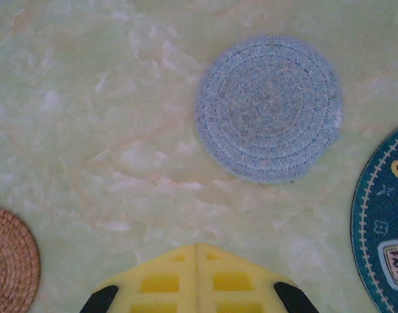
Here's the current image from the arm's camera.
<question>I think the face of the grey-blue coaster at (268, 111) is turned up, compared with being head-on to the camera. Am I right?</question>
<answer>Yes.</answer>
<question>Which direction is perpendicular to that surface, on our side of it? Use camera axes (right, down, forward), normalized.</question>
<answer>(-0.19, -0.07, -0.98)</answer>
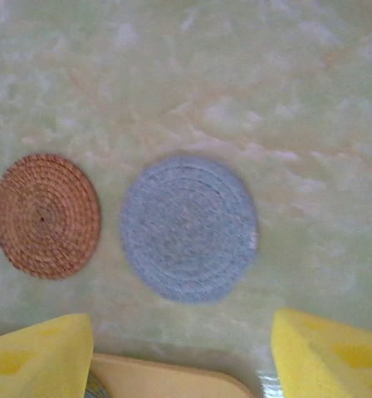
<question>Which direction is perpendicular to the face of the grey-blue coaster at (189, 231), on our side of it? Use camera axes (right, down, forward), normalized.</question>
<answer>(-0.24, 0.07, -0.97)</answer>
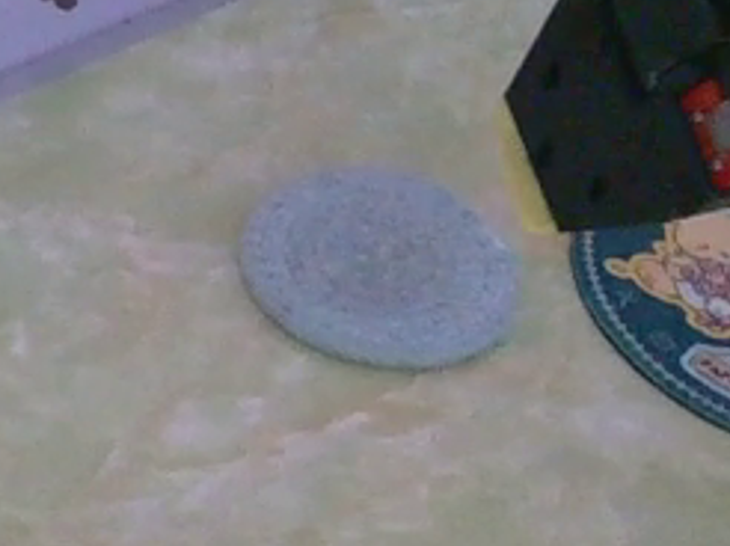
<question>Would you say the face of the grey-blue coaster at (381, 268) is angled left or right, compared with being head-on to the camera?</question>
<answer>Right.</answer>
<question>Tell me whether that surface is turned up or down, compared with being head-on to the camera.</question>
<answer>Up.</answer>
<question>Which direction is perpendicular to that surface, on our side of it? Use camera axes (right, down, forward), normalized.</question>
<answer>(0.16, -0.74, -0.65)</answer>
